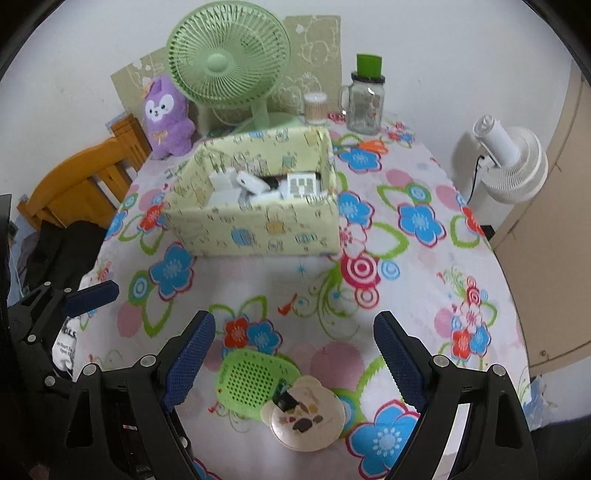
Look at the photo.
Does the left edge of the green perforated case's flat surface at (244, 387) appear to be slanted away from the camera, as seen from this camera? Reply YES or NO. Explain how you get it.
Normal (right, down, forward): x=-0.09, y=-0.56, z=-0.82
Result: YES
